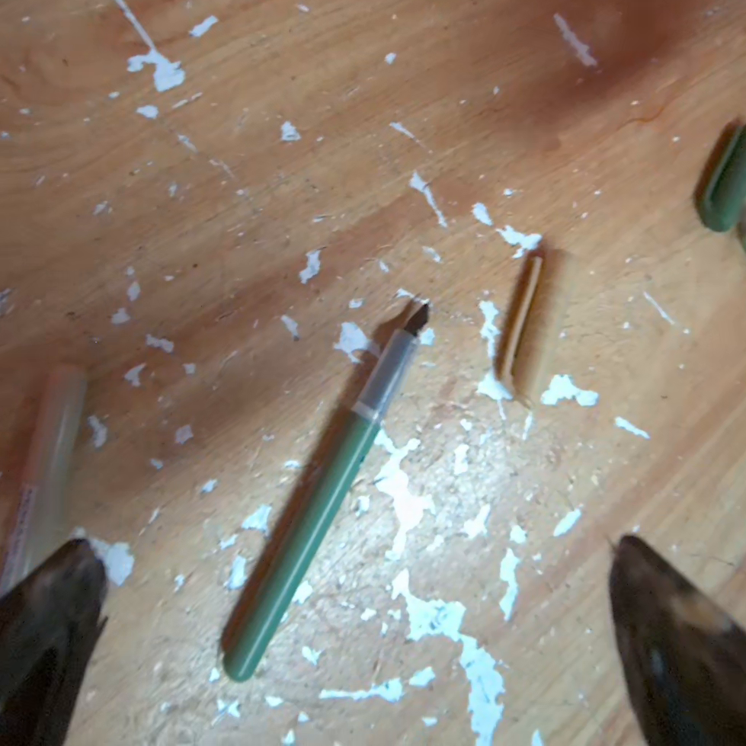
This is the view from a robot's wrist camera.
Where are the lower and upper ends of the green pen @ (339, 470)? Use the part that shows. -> (233, 679) and (424, 303)
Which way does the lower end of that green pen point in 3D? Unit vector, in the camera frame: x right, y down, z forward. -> [-0.49, 0.87, -0.10]
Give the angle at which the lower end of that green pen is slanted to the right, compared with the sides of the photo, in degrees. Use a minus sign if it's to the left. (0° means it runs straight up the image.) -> -27
